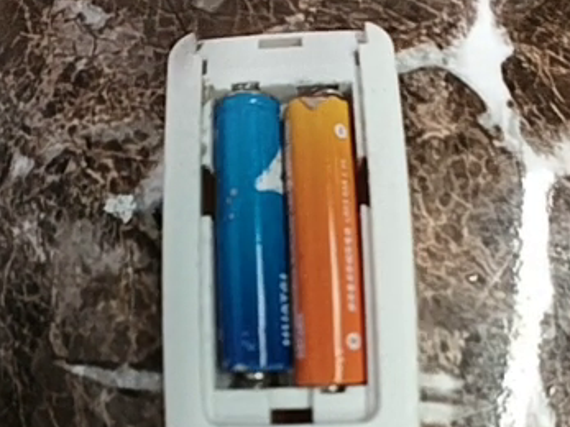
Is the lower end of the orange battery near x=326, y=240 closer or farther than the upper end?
closer
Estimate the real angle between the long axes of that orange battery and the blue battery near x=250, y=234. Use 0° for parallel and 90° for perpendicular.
1 degree
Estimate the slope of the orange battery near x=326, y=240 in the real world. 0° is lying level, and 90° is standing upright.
1 degree
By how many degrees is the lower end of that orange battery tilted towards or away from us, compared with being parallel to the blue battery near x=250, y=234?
1 degree away from us
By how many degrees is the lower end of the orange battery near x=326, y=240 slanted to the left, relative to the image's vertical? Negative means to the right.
-3
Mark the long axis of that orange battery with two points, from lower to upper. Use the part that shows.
x=334, y=386 and x=316, y=95
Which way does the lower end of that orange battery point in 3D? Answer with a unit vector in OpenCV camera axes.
x=0.05, y=0.96, z=-0.27
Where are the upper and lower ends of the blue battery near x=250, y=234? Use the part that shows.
x=247, y=90 and x=255, y=377
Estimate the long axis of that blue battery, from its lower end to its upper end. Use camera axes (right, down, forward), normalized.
x=-0.04, y=-0.96, z=0.28
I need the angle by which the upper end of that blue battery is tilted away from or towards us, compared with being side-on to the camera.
15 degrees away from us
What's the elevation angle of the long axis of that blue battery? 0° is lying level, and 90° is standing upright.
0 degrees
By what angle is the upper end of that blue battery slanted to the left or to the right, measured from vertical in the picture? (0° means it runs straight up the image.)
2 degrees to the left
